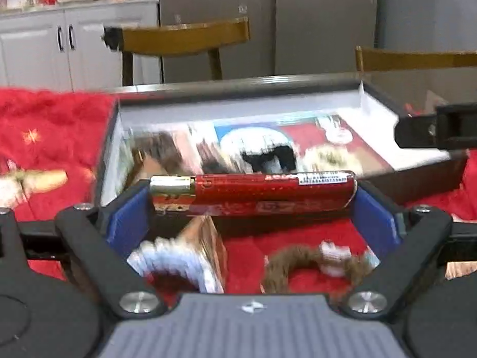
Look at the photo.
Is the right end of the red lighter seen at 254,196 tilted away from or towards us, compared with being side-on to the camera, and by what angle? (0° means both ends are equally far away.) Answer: 6° away from us
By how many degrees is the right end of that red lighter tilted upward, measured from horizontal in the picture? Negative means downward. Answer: 1
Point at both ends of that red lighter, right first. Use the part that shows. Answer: 358,192 and 150,195
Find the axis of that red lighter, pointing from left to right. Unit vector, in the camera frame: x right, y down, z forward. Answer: x=1.00, y=-0.01, z=0.05
